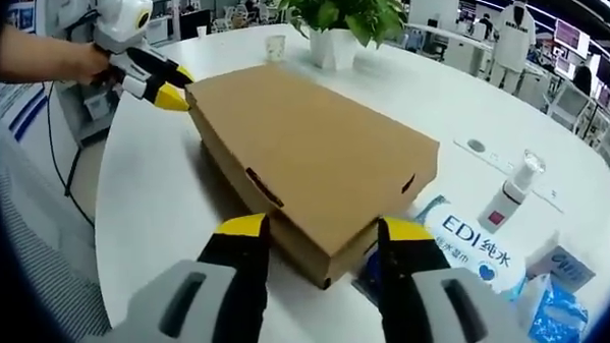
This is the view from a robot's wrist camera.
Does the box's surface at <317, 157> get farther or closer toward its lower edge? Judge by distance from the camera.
Closer.
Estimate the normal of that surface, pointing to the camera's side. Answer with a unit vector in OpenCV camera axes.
x=0.00, y=-0.71, z=-0.71
